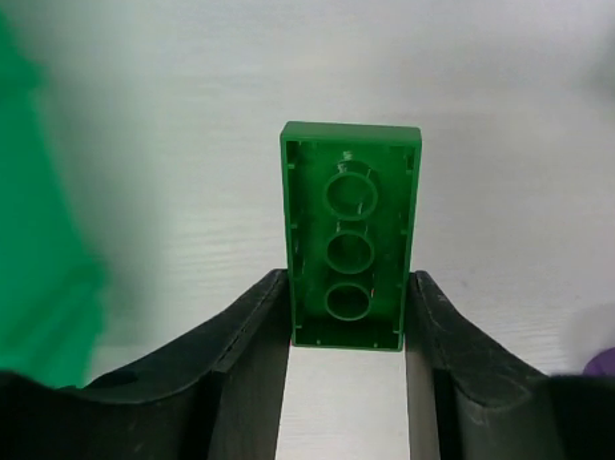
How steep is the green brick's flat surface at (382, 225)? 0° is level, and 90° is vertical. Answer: 5 degrees
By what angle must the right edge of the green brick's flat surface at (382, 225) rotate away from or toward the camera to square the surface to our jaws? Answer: turn it away from the camera by 3 degrees
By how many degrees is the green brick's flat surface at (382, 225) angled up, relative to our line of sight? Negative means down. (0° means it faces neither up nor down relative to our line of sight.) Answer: -29
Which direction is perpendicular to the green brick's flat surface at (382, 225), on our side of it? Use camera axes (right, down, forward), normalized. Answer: x=-0.15, y=0.50, z=-0.86
